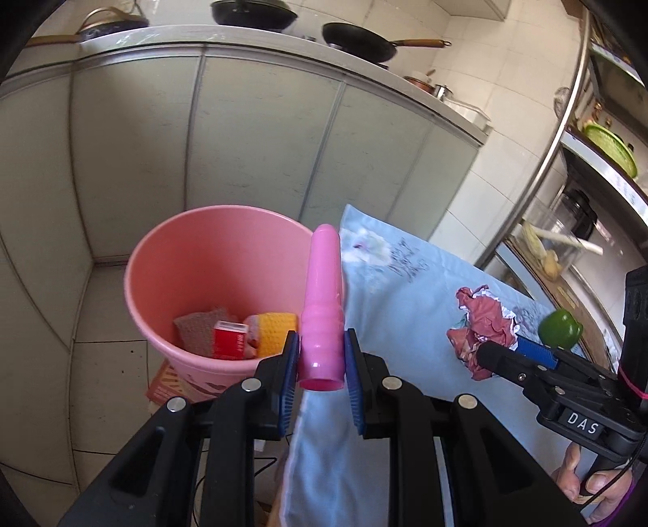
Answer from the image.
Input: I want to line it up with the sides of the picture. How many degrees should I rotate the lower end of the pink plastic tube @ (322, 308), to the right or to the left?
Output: Turn it 3 degrees right.
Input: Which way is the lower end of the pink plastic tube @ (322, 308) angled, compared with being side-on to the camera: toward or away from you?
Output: Toward.
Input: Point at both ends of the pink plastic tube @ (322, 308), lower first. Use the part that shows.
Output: (318, 391) and (326, 224)
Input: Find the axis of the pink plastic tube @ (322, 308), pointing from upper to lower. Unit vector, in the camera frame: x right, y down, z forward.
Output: x=-0.03, y=0.70, z=-0.71
